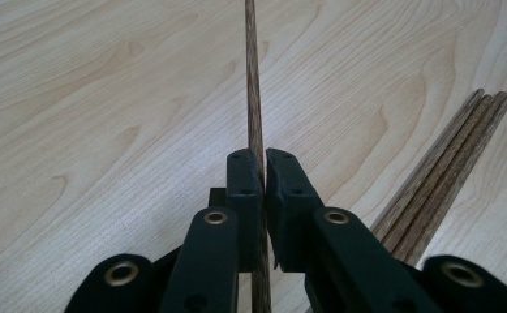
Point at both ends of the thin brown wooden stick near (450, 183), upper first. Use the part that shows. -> (506, 93) and (404, 261)
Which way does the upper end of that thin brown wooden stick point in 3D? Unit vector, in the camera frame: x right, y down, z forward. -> [0.65, -0.64, 0.41]
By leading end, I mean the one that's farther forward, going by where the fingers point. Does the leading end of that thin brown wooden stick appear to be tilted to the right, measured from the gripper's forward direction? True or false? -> true
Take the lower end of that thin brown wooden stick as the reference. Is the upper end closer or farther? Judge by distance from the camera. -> farther
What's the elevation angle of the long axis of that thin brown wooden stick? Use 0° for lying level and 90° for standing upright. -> 1°
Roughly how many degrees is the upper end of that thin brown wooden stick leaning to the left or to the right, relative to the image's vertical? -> 31° to the right
